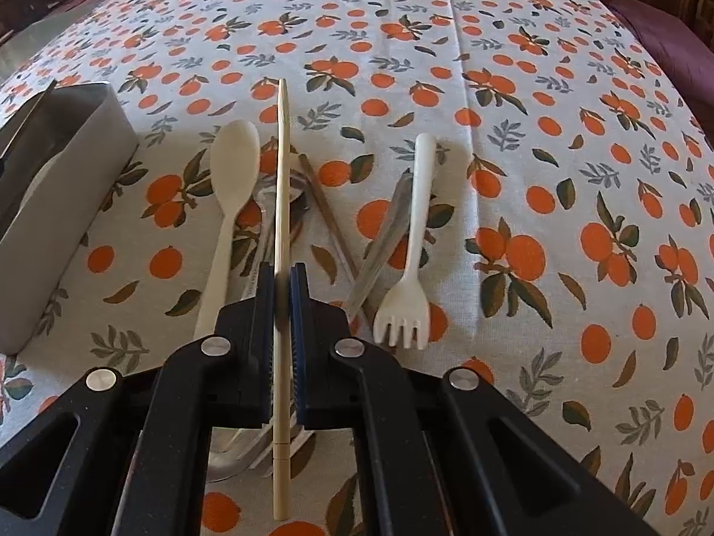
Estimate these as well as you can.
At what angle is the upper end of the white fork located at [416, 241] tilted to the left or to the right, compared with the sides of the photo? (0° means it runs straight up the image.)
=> Right by 8 degrees
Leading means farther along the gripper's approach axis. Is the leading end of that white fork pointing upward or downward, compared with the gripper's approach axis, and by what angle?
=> Up by 39 degrees
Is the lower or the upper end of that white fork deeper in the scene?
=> Upper
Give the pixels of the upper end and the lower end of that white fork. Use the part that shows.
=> [427, 133] and [397, 348]
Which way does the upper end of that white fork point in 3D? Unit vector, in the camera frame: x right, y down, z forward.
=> x=0.21, y=-0.88, z=0.42
